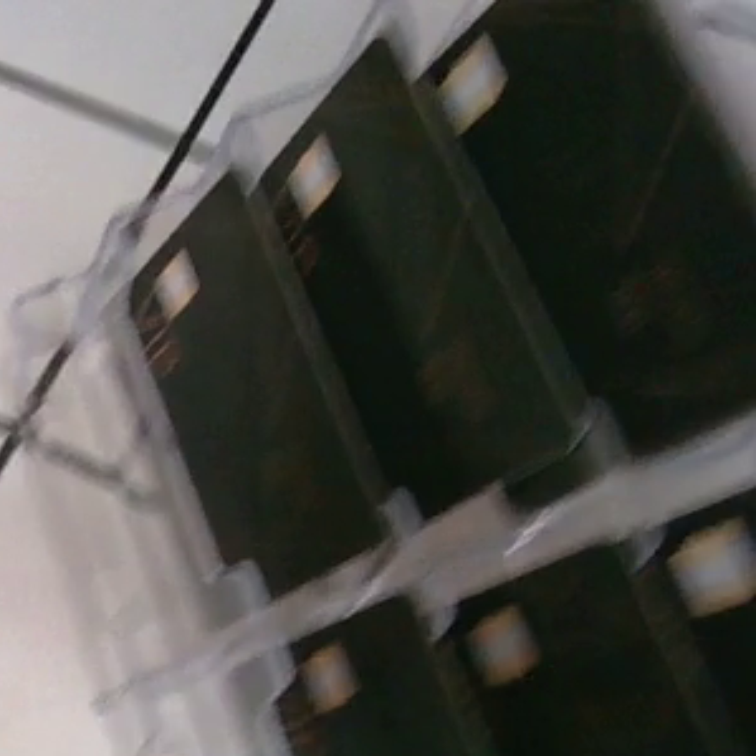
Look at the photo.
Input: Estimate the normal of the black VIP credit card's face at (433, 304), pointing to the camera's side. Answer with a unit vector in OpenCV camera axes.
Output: x=-0.55, y=-0.08, z=-0.83
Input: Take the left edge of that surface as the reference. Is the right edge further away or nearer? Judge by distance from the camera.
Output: nearer
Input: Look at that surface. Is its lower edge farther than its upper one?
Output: no
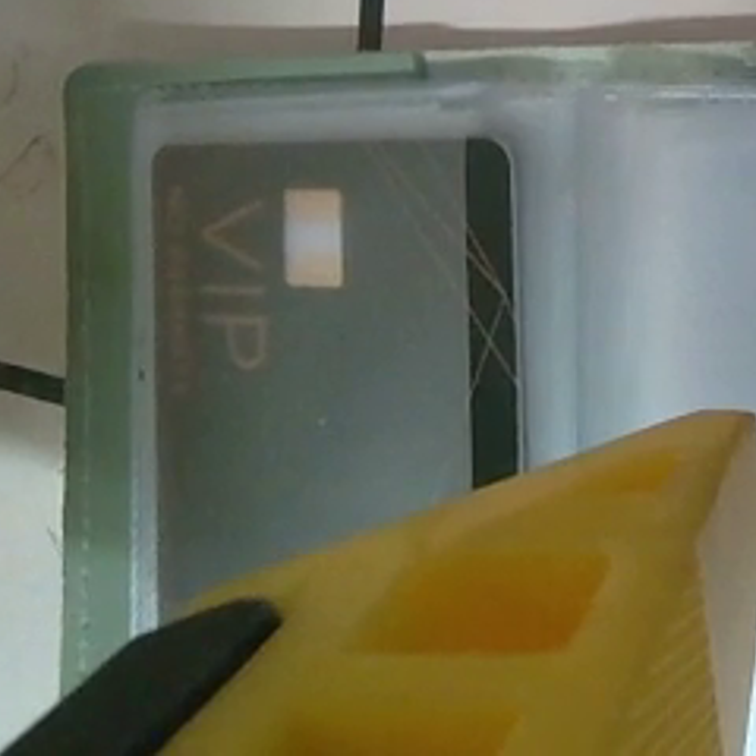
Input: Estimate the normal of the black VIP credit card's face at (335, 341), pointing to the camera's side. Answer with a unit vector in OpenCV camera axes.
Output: x=-0.67, y=0.25, z=-0.70
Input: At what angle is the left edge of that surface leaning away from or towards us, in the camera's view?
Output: 46° away
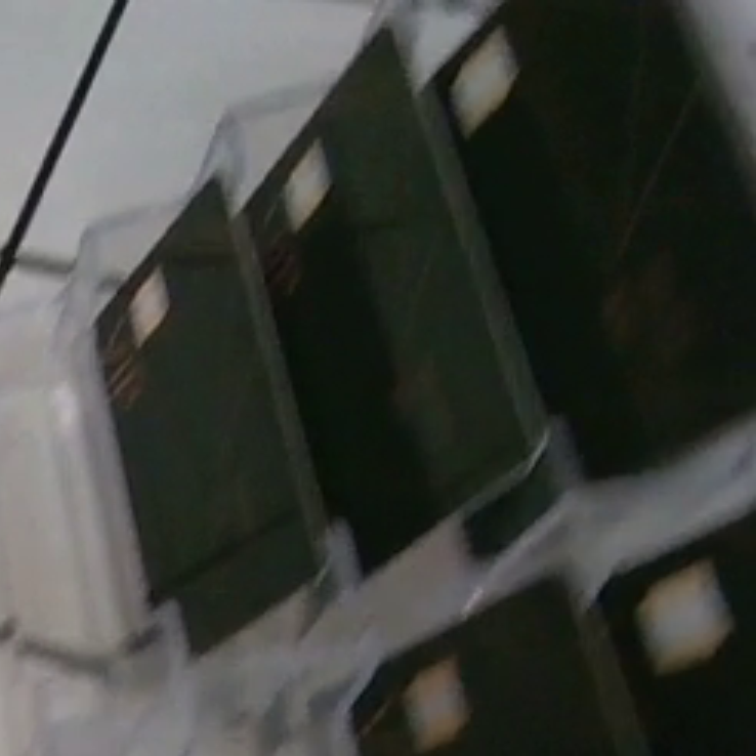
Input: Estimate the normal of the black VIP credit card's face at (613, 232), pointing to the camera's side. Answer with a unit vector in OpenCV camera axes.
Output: x=-0.72, y=-0.14, z=-0.68
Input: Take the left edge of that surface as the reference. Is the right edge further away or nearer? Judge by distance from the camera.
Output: nearer
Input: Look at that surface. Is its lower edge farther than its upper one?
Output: no
